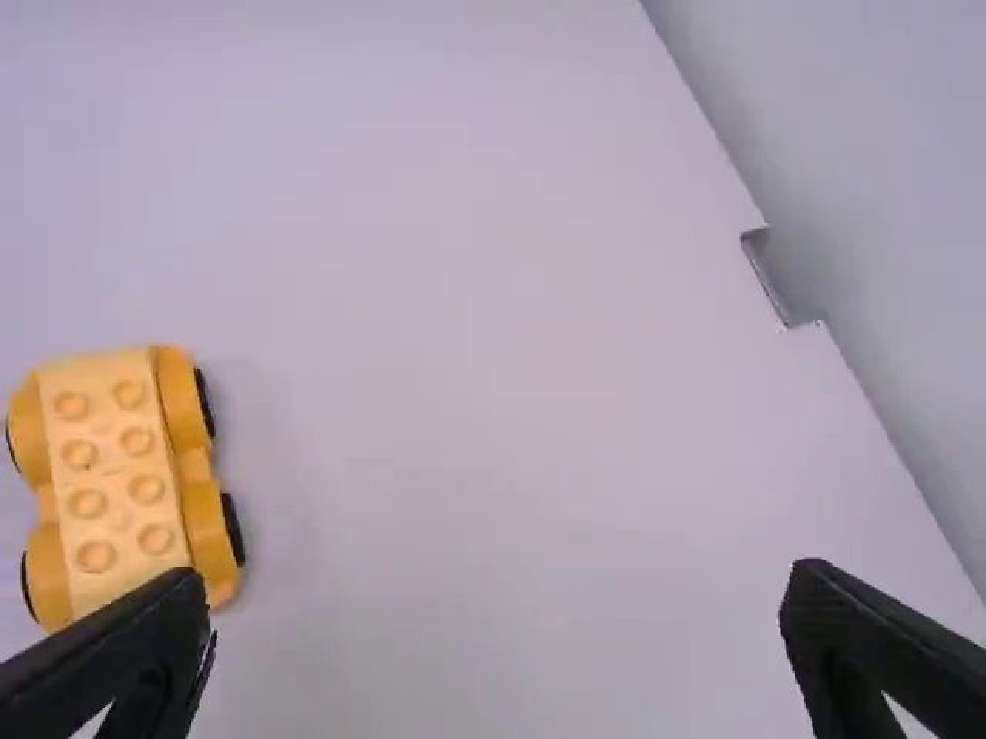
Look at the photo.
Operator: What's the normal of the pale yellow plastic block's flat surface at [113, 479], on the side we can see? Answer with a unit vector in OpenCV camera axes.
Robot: (0.31, -0.29, -0.91)
